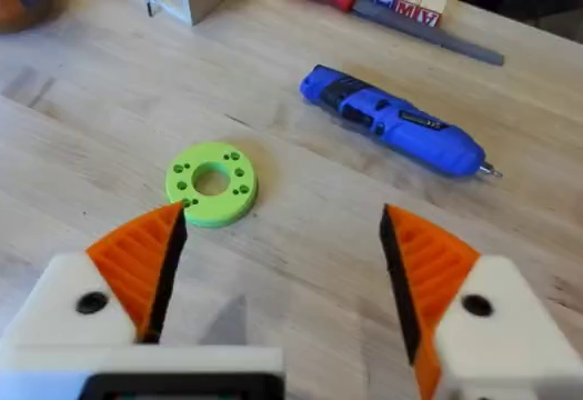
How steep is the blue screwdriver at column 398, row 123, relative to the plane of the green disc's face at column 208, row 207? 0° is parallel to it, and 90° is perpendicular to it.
2 deg

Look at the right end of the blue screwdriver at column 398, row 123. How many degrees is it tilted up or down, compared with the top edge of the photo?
28 deg down

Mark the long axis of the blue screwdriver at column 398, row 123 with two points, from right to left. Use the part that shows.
column 499, row 178 and column 306, row 73

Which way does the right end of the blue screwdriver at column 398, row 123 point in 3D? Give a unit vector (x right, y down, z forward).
x=0.83, y=0.53, z=-0.20

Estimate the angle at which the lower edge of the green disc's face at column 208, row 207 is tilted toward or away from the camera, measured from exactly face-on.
23 deg toward the camera

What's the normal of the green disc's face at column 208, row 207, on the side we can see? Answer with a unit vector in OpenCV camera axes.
x=0.08, y=-0.41, z=-0.91

